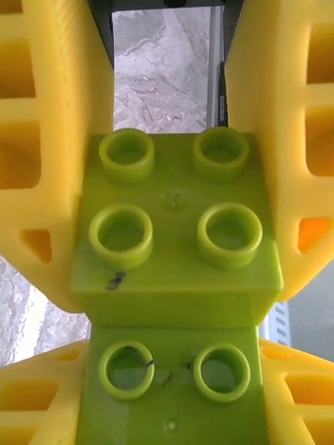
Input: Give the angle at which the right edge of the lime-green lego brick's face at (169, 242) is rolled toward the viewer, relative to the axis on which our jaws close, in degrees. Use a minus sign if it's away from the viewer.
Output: 2
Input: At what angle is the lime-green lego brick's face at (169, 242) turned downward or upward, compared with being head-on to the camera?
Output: 24 degrees up
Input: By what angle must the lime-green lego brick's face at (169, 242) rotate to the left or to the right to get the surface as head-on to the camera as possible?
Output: turn it 2 degrees right
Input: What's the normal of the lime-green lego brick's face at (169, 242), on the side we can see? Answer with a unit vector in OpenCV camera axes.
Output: (-0.04, -0.45, -0.89)
